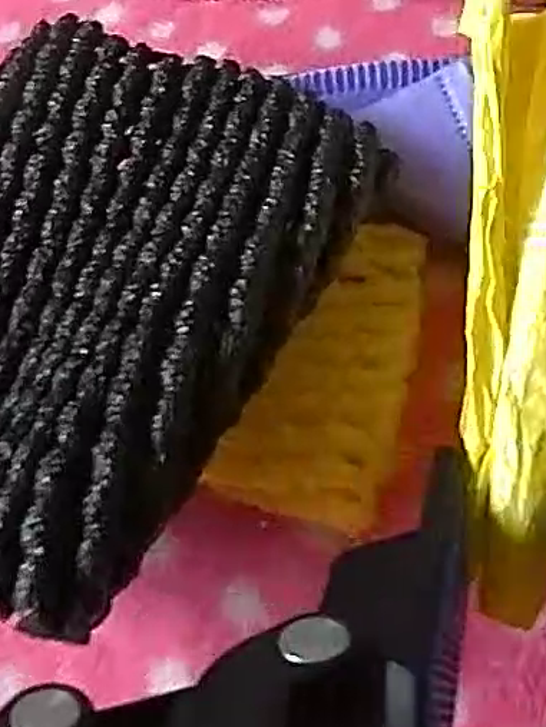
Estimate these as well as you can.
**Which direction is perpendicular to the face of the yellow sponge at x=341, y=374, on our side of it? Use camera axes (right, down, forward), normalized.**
x=-0.01, y=-0.44, z=-0.90

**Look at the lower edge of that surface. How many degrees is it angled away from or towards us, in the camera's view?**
towards by 25°

